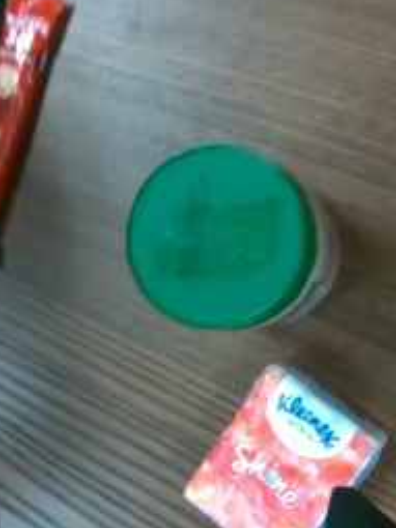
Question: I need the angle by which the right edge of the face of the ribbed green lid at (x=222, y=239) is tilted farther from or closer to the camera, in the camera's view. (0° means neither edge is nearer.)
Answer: 18° closer.

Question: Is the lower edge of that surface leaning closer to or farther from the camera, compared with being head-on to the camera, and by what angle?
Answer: 5° closer.

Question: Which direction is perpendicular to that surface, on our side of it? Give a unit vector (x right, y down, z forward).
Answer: x=-0.34, y=-0.05, z=-0.94

